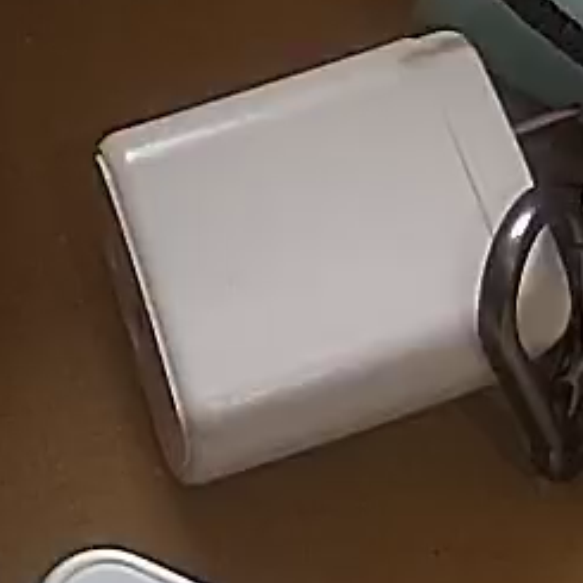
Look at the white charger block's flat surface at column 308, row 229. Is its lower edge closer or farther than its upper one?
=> Closer
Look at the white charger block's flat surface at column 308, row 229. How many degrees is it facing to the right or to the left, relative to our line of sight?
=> Right by 10°
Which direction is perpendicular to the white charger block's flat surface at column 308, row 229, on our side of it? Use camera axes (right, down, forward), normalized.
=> x=0.16, y=-0.27, z=-0.95
